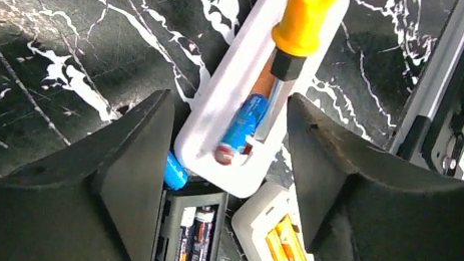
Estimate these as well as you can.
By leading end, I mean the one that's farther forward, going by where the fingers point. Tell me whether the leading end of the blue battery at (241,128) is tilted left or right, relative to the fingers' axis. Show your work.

Ends: upper (263,95); lower (219,162)
Axis, lower to upper (right, down, forward): [0.55, -0.83, 0.07]
Fingers: [0.01, -0.88, 0.48]
Result: Right.

